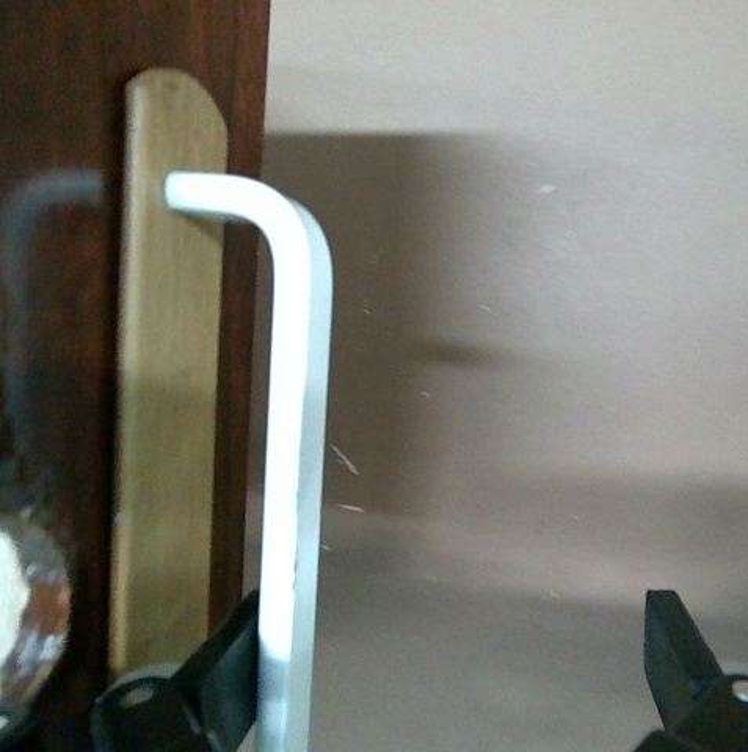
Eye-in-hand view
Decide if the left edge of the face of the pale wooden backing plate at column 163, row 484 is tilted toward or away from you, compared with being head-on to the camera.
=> Toward me.
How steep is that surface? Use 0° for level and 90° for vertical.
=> 81 degrees.
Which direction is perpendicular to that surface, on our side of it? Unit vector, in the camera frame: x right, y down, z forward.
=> x=0.85, y=0.05, z=-0.52
